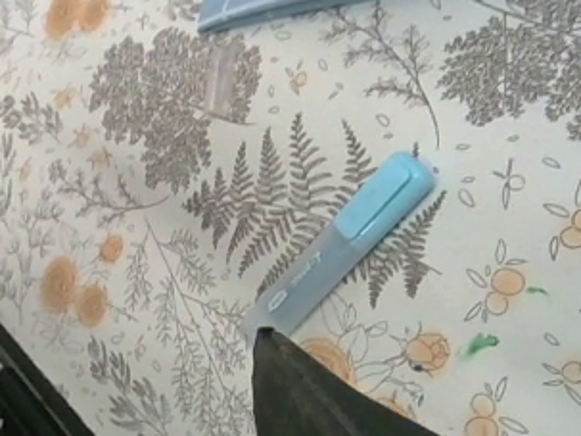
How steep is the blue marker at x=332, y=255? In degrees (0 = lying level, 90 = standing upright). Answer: 5 degrees
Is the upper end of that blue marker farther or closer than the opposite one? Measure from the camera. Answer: Closer
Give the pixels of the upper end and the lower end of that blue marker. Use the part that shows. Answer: x=420, y=163 and x=249, y=341
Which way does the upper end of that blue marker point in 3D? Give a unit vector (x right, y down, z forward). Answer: x=0.62, y=-0.70, z=-0.36
